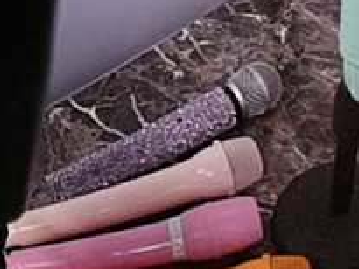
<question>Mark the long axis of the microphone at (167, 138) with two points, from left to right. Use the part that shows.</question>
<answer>(49, 192) and (280, 76)</answer>
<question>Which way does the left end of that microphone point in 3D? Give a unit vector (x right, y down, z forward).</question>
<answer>(-0.88, 0.43, -0.20)</answer>
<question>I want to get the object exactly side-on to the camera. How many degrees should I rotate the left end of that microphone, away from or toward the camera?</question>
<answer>turn it away from the camera by 11°</answer>
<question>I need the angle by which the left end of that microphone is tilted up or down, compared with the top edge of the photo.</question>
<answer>down by 27°</answer>
